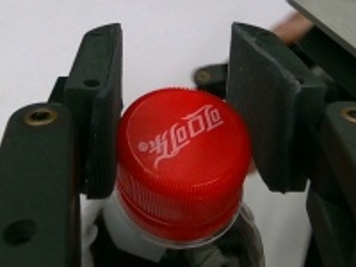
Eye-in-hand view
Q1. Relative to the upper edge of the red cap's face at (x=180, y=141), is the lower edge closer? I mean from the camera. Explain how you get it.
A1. Normal (right, down, forward): (0.09, -0.62, -0.78)
Result: yes

